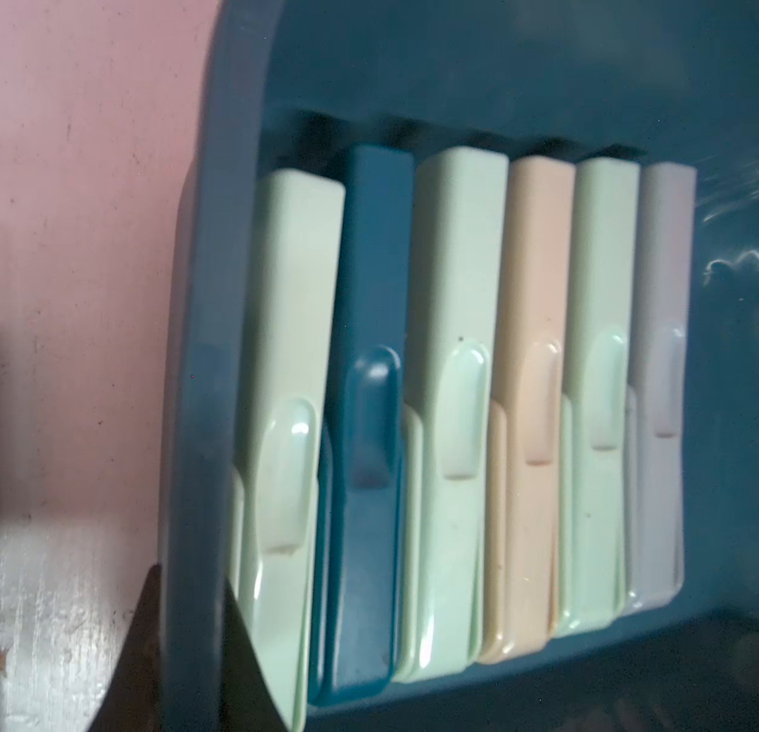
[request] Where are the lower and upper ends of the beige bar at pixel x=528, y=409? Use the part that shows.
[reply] x=512, y=674 and x=542, y=154
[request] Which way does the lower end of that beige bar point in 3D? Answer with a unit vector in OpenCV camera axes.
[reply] [-0.04, 1.00, 0.04]
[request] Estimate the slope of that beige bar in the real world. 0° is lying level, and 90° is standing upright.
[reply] 1°
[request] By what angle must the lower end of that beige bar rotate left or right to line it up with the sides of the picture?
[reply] turn it 3° right
